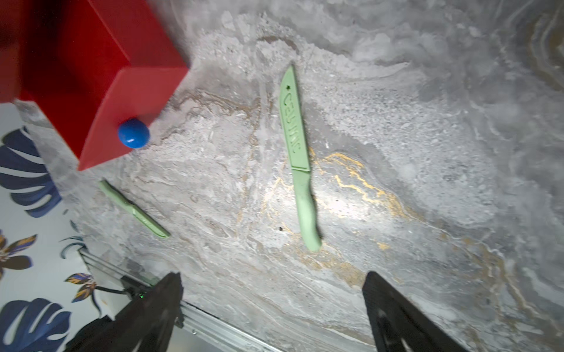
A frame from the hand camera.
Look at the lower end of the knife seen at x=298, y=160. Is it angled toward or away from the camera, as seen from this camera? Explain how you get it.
Ends: lower x=311, y=251; upper x=284, y=67
Axis, upper to lower (right, down, forward): [0.18, 0.92, 0.34]
Result: away from the camera

